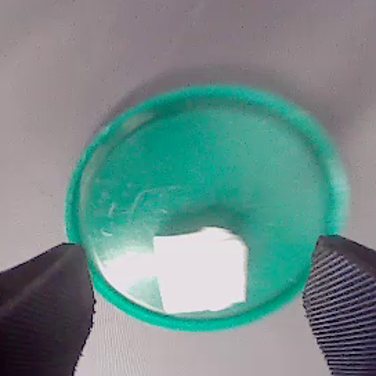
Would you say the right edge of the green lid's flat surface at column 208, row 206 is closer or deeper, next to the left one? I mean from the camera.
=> Deeper
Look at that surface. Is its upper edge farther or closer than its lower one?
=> Closer
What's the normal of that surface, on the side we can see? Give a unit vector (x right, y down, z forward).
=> [0.09, 0.26, -0.96]
